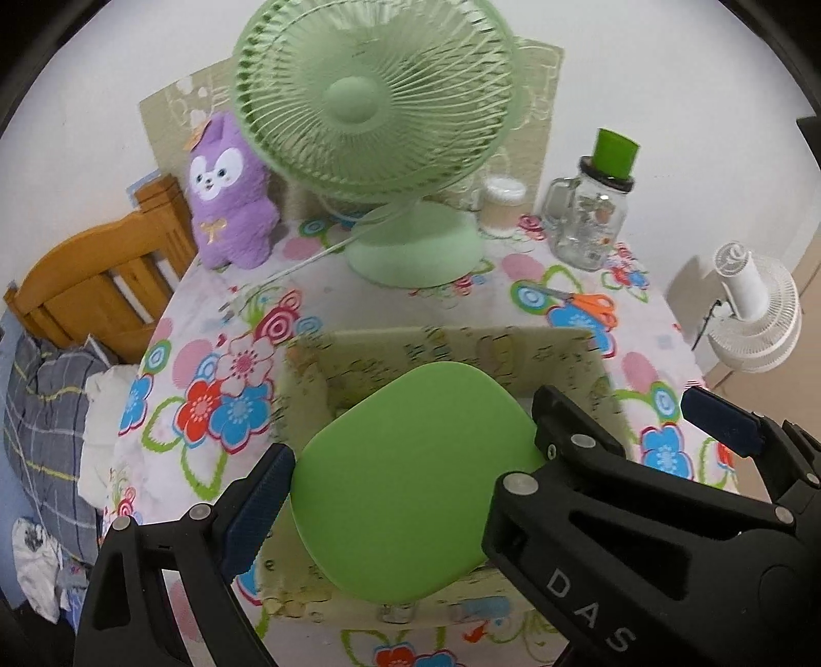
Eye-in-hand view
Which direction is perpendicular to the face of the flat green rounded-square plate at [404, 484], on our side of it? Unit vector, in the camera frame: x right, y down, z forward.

x=-0.13, y=-0.52, z=-0.84

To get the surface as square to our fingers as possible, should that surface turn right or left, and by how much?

turn it 11 deg right

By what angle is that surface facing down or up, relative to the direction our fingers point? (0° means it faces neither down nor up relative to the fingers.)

43 deg up

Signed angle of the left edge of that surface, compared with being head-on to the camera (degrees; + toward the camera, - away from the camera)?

-9

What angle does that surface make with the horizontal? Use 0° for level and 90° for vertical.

9 deg

